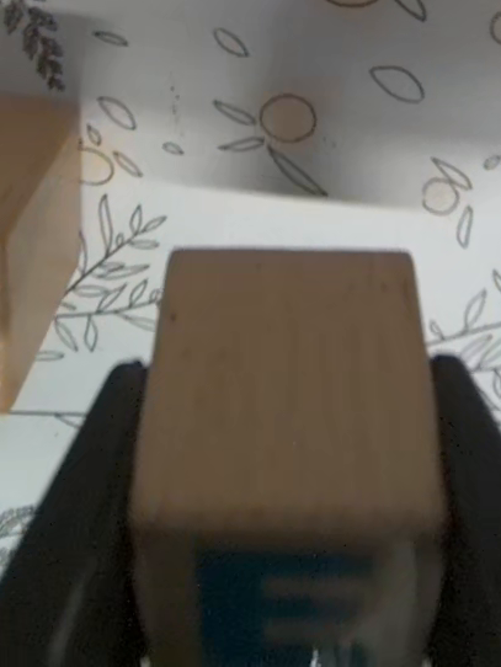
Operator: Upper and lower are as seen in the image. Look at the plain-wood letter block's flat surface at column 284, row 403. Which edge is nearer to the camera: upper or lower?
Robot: the lower edge
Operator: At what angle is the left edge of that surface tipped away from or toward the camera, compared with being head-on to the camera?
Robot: toward the camera by 2 degrees
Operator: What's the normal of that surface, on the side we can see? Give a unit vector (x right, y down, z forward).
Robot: (0.01, -0.52, -0.85)
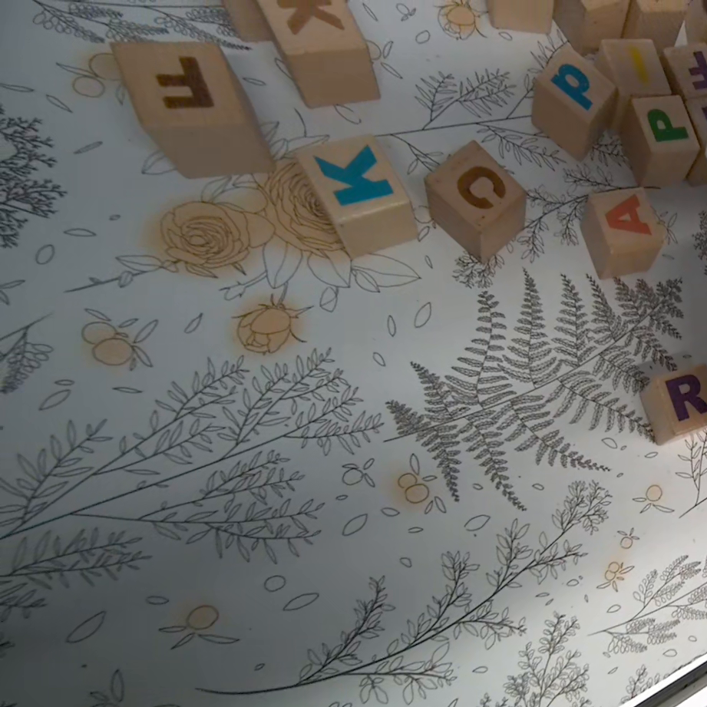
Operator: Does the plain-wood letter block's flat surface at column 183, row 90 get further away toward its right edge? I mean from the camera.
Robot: no
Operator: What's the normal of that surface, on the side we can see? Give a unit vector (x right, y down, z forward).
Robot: (-0.17, -0.28, -0.94)
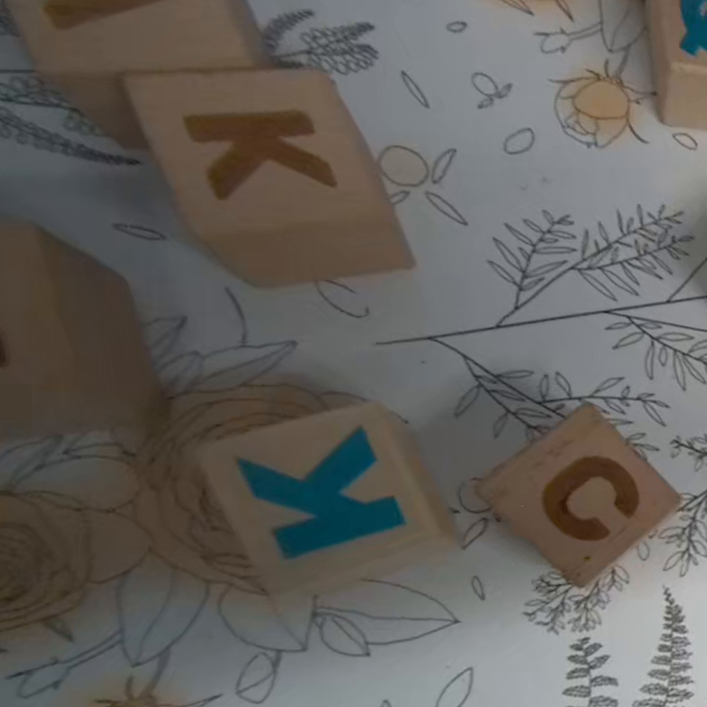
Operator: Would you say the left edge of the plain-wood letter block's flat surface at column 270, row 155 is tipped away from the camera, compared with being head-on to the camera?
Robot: yes
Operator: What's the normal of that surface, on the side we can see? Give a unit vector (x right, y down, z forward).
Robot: (-0.21, -0.22, -0.95)
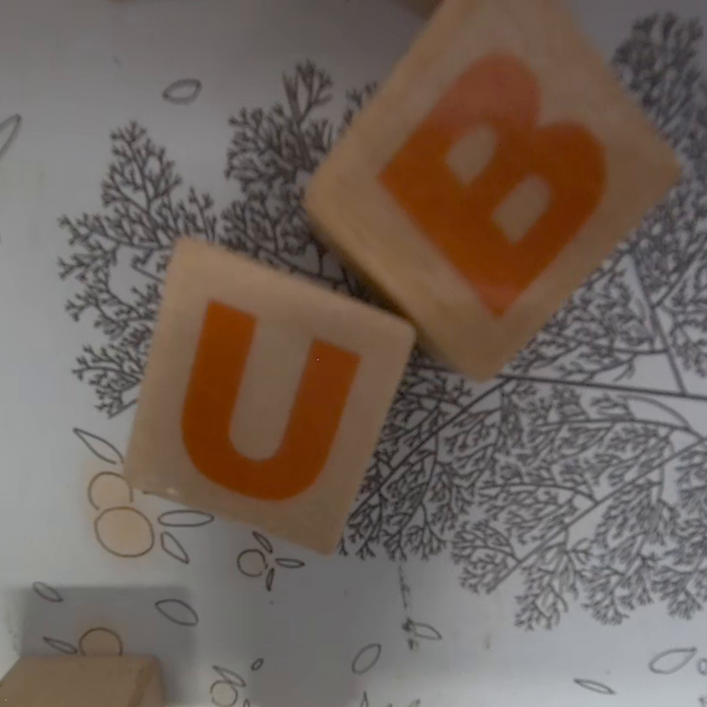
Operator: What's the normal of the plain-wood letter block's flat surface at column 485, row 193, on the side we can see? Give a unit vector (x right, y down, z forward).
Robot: (0.06, 0.09, -0.99)
